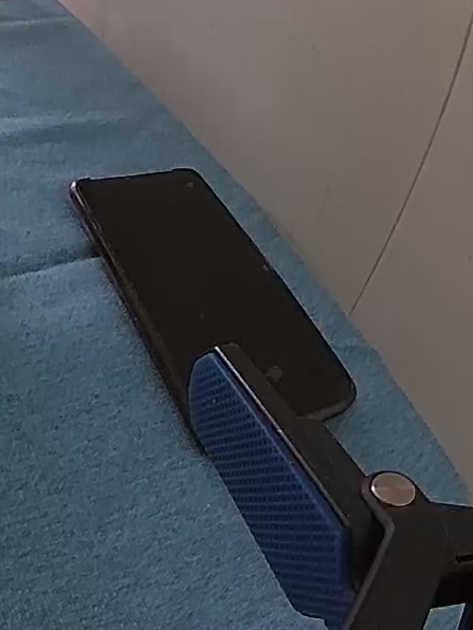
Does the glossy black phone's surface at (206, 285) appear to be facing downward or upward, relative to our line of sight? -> up
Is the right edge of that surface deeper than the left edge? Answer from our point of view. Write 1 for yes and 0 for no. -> 1
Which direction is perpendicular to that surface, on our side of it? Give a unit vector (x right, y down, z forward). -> [0.29, -0.68, -0.68]
